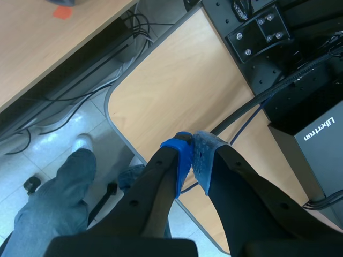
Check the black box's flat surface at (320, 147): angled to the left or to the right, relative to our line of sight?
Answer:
right
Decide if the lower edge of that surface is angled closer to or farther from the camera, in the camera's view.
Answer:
farther
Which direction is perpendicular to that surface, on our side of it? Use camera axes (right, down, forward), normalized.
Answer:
[0.11, 0.24, -0.96]
